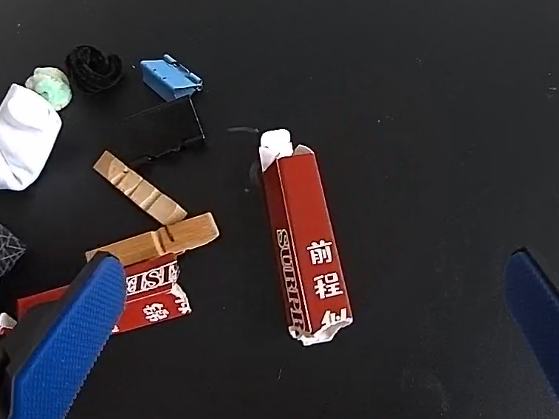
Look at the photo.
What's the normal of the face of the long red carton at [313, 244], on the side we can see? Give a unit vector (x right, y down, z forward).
(-0.09, -0.37, -0.92)

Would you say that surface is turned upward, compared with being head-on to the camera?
Yes.

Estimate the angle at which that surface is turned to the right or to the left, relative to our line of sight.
1° left.

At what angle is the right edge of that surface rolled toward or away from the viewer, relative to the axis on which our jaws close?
2° toward.

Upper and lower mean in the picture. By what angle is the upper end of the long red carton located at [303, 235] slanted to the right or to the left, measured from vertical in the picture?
13° left.

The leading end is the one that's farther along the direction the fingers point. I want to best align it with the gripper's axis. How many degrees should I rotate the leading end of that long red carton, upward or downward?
Turn it 42° down.

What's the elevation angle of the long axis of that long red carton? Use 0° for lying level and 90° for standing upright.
2°.

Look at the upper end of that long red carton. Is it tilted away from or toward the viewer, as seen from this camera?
Away.

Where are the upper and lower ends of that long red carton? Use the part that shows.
[280, 128] and [329, 341]

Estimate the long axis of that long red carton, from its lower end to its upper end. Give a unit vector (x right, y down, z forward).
(-0.18, -0.90, 0.39)

